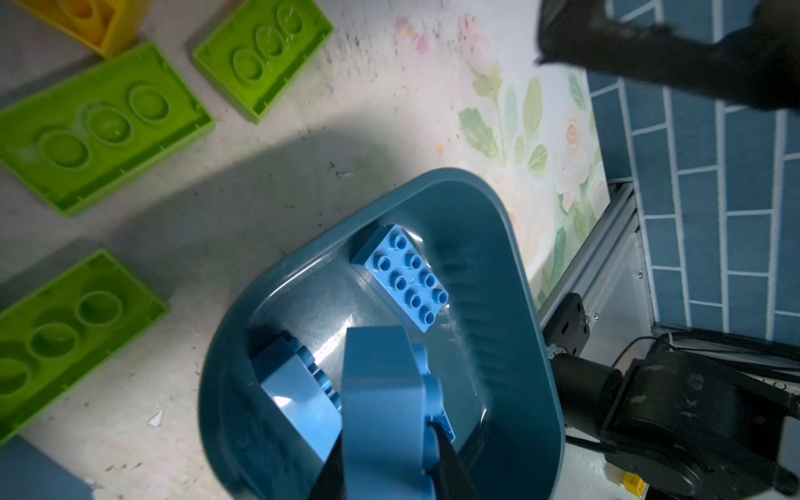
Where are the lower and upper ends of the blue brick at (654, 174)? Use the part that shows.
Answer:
(658, 215) and (649, 131)
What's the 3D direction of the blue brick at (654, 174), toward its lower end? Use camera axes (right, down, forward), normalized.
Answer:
(0.48, 0.80, 0.36)
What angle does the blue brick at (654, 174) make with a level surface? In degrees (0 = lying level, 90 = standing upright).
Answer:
0°.
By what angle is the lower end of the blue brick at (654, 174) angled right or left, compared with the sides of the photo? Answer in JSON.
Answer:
{"direction": "right", "degrees": 6}
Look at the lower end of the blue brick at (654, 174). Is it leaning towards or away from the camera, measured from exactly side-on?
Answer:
Away.
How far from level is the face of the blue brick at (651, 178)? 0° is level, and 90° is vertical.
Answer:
86°.
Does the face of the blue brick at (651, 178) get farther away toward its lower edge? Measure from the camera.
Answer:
Yes.
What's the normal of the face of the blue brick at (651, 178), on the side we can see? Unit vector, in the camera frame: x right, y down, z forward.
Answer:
(-0.61, 0.60, -0.51)
